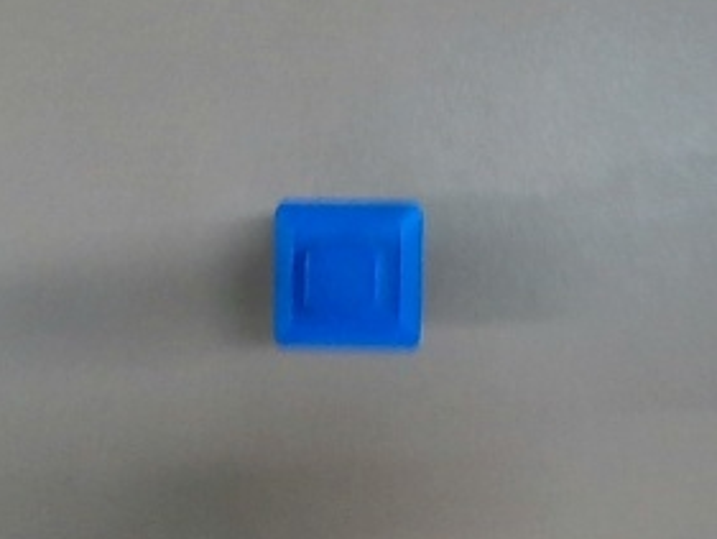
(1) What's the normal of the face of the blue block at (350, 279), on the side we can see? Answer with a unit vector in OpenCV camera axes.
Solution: [-0.17, 0.05, -0.98]
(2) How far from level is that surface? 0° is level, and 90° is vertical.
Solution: 6 degrees
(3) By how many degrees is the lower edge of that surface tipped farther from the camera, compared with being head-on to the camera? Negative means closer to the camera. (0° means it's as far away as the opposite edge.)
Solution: 3
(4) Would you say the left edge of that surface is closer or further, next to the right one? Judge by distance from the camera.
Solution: Further
